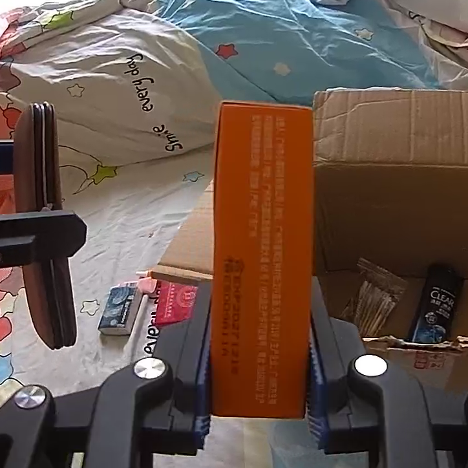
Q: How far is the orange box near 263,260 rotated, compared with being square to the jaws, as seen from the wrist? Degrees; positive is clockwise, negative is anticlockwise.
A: 2
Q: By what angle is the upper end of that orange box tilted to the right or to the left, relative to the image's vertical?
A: 2° to the right
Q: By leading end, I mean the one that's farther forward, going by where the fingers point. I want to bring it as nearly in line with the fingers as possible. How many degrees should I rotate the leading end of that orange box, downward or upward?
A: turn it 67° downward
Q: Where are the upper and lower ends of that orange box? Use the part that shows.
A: 268,102 and 258,417
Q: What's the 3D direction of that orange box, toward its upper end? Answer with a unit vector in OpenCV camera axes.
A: x=0.04, y=-1.00, z=0.04
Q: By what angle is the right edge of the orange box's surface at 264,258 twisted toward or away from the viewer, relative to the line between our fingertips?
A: 0°
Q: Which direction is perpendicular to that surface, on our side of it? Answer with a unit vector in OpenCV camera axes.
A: x=-0.05, y=-0.04, z=-1.00
